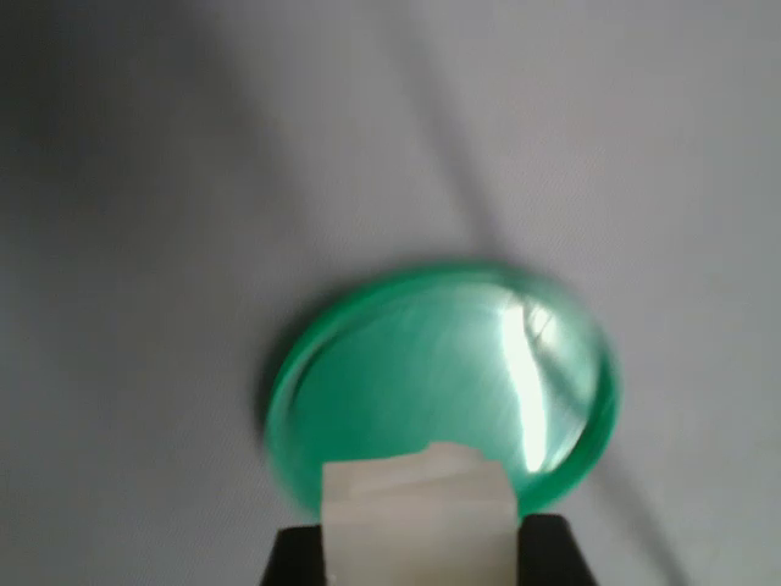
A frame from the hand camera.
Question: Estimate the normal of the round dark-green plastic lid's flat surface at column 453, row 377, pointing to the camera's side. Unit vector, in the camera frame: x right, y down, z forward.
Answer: x=0.14, y=0.47, z=-0.87

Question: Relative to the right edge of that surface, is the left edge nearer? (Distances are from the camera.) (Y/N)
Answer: Y

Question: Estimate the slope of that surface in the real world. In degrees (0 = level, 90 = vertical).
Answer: 3 degrees

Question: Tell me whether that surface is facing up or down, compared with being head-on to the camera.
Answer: down

